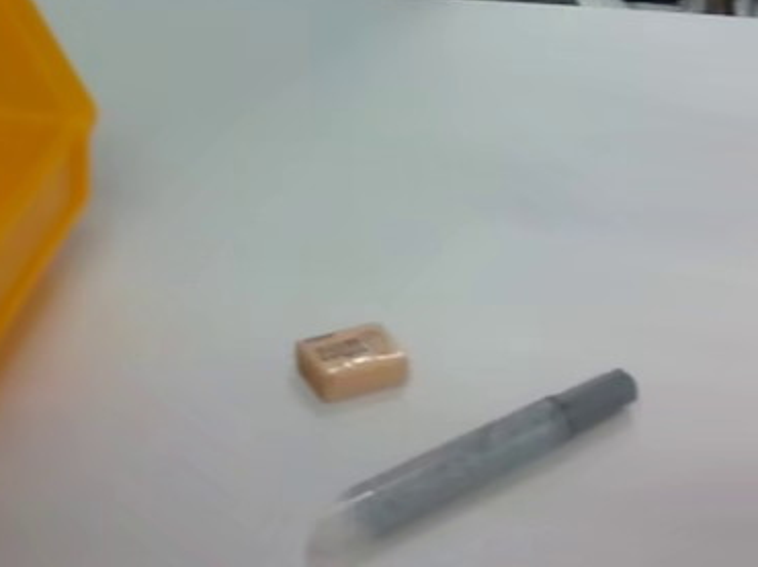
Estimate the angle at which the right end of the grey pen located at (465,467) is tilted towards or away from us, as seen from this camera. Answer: 32 deg away from us
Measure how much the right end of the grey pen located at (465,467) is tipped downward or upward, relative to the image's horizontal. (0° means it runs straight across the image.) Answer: 26 deg upward
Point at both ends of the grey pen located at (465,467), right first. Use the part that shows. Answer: (635,382) and (301,548)
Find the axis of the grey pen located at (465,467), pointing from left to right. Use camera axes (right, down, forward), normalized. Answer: (0.78, -0.34, 0.52)
